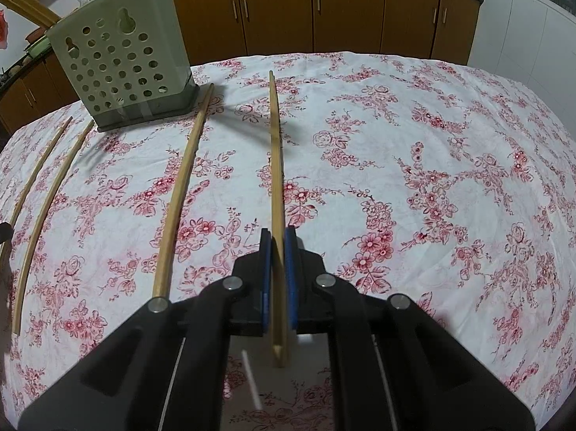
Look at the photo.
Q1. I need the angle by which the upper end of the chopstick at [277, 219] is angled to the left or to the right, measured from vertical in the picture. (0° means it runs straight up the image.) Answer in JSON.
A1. {"direction": "left", "degrees": 1}

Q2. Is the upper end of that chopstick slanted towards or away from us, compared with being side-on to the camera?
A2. Away.

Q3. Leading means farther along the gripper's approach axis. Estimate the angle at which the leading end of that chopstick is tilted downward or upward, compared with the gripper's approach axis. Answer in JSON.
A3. {"direction": "up", "degrees": 34}

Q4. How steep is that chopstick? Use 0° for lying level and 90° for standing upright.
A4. 1°.

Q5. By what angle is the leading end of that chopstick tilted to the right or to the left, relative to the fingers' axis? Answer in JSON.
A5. {"direction": "left", "degrees": 1}

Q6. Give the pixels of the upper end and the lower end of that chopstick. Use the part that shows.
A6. [273, 70] and [281, 366]

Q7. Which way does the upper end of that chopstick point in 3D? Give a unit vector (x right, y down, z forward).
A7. x=-0.05, y=-0.85, z=0.53

